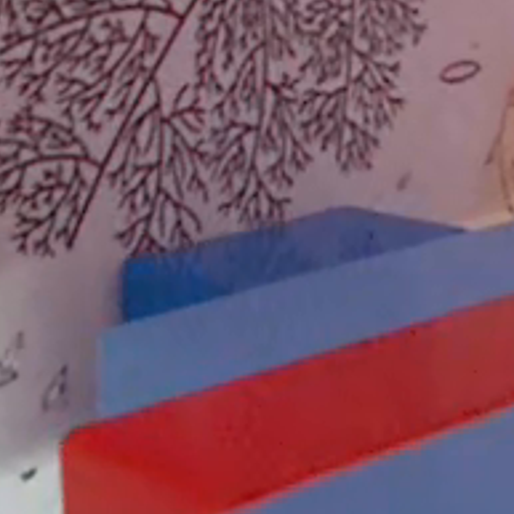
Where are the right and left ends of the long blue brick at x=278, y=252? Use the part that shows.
x=439, y=211 and x=115, y=294
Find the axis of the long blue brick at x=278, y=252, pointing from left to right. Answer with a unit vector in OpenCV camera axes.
x=0.83, y=-0.19, z=0.52
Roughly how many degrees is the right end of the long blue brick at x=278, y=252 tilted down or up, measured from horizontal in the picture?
Up by 14 deg.
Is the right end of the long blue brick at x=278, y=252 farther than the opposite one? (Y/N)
Y
